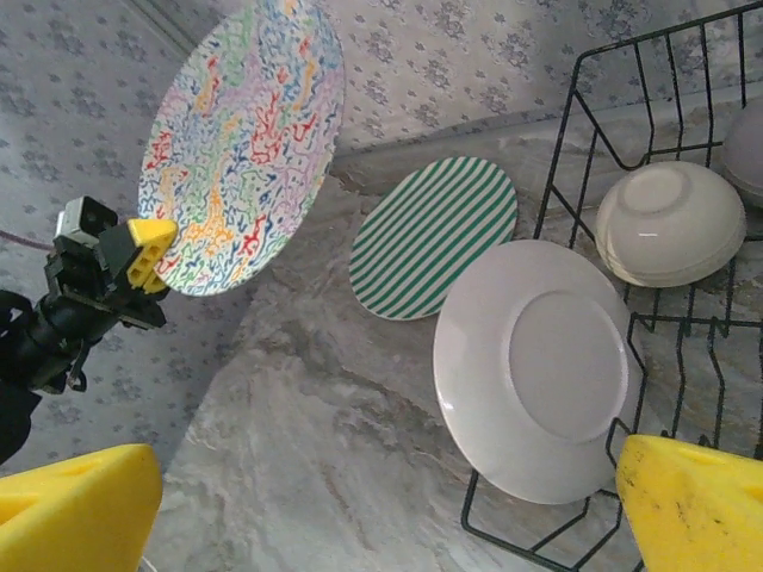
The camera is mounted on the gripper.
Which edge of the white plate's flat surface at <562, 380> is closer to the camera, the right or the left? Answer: the left edge
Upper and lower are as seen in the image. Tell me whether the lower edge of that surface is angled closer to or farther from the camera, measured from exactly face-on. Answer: closer to the camera
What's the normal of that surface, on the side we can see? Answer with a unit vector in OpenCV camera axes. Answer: [0.31, -0.31, -0.90]
